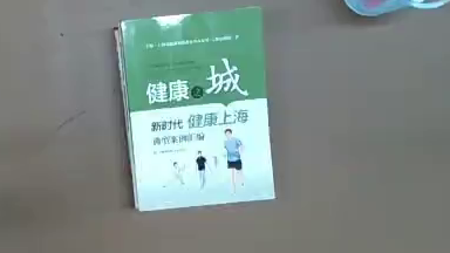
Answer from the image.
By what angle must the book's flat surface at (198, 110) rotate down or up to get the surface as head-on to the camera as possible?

turn it 5 degrees up

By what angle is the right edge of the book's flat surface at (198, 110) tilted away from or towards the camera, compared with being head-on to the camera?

15 degrees away

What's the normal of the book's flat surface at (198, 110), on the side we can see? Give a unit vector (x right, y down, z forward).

[0.30, 0.12, -0.94]

